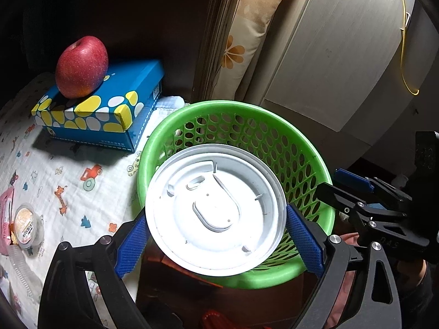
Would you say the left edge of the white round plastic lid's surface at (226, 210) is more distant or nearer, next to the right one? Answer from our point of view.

nearer

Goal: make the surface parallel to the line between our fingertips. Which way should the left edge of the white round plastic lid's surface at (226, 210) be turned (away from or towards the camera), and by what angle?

turn it away from the camera by 6 degrees

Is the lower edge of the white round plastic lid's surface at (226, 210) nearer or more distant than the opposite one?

nearer

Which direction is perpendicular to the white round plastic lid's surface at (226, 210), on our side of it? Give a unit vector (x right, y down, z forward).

(0.12, -0.53, -0.84)

